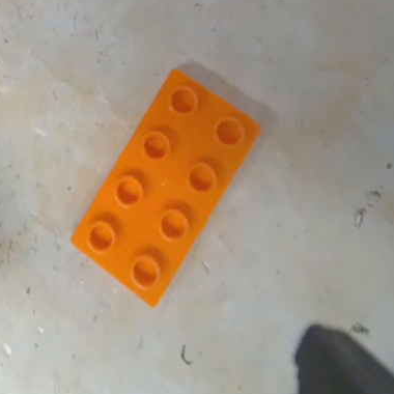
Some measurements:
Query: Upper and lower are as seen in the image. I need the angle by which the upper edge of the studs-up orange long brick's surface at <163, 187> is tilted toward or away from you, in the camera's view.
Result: 5° toward me
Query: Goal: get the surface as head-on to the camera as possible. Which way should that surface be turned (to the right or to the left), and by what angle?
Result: Turn it 1° to the left
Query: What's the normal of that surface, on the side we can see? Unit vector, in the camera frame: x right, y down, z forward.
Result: x=0.05, y=0.10, z=-0.99
